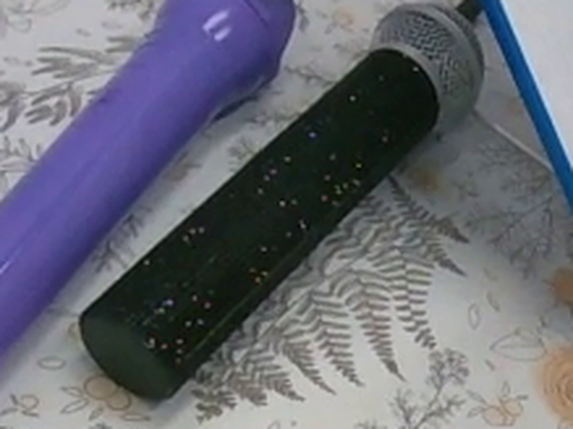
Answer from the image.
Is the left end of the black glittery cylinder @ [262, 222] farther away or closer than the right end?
closer

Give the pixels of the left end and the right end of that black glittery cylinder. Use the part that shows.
[102, 369] and [425, 74]

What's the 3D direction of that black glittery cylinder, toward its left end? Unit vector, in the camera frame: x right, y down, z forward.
x=-0.58, y=0.52, z=-0.63

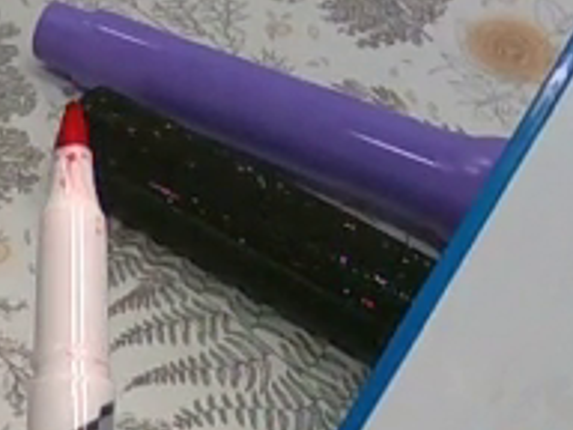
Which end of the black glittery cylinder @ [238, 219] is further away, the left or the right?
left

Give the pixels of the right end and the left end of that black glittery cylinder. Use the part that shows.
[404, 317] and [71, 122]

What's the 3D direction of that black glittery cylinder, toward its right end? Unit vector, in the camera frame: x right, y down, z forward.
x=0.83, y=0.48, z=-0.27

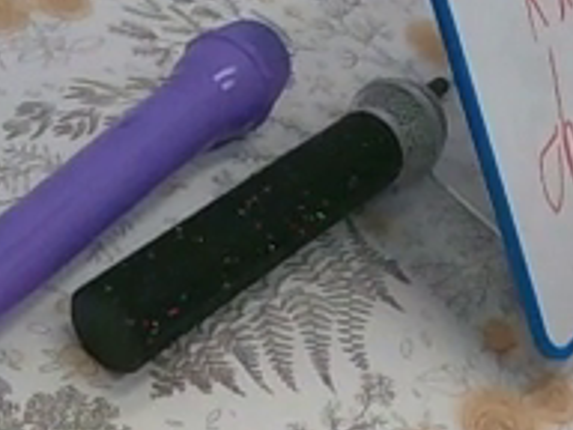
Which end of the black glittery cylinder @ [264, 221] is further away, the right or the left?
right

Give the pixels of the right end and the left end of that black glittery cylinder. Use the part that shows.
[452, 90] and [83, 348]

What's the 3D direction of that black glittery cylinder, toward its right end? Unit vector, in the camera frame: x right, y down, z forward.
x=0.60, y=-0.42, z=0.68

